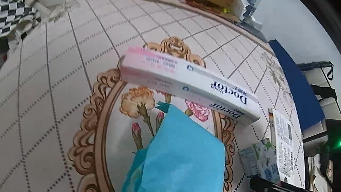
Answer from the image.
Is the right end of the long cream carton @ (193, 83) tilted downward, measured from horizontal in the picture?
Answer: yep
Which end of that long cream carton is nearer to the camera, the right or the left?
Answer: the left end
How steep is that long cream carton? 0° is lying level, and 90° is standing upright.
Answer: 0 deg
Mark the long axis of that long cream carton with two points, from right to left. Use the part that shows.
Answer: (260, 117) and (122, 61)
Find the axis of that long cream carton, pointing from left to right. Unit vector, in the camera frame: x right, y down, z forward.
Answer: [0.94, 0.31, 0.13]
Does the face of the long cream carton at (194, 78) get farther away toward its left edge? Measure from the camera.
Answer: nope
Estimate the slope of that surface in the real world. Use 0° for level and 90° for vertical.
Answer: 1 deg
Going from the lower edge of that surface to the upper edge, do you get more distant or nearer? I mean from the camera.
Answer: more distant
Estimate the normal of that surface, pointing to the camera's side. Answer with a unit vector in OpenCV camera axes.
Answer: [0.29, -0.55, -0.78]
